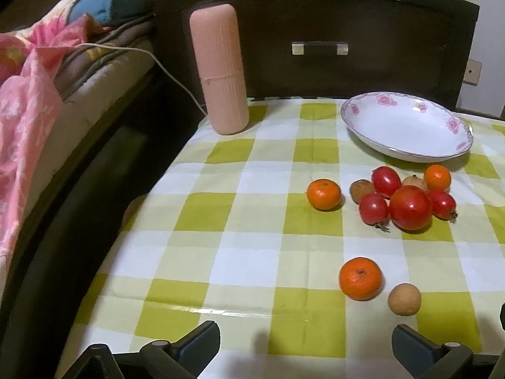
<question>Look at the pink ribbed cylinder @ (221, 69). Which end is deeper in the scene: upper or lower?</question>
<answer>Lower</answer>
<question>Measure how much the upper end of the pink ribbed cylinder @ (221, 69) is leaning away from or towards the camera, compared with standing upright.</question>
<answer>0 deg</answer>
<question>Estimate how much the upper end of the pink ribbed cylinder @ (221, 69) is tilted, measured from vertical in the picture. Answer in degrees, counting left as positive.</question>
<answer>9</answer>
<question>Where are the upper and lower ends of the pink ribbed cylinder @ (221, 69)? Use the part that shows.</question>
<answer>(212, 6) and (232, 134)</answer>
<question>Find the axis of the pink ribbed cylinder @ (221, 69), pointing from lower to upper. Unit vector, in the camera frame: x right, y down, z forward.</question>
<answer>x=-0.15, y=-0.77, z=-0.63</answer>
